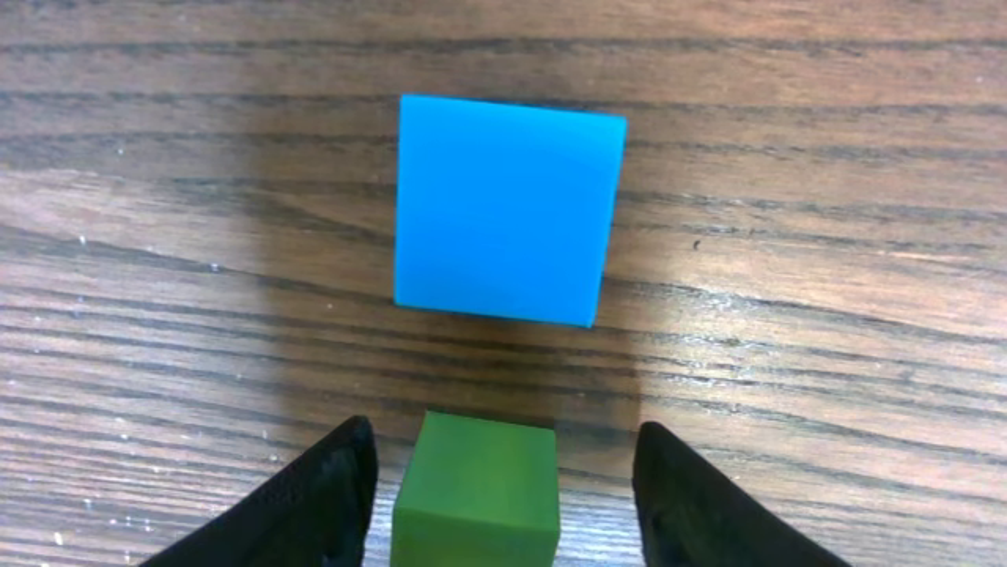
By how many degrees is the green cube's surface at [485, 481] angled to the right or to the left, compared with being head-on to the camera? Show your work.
Normal (right, down, forward): x=0.14, y=-0.94, z=-0.32
Result: Right by 11°
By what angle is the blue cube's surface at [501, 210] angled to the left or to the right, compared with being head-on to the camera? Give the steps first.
Normal (right, down, forward): x=-0.06, y=0.28, z=-0.96
Result: Left by 3°
